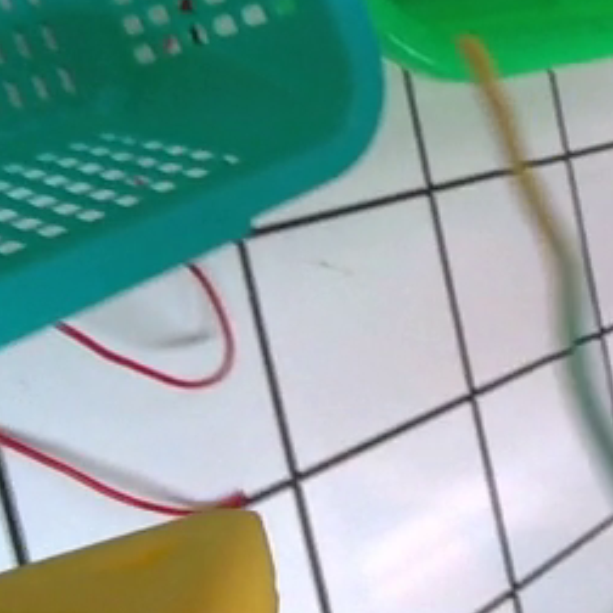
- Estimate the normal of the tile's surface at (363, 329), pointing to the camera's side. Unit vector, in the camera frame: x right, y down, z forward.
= (0.55, 0.00, -0.84)
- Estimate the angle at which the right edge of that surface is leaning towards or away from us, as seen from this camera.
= 36 deg away
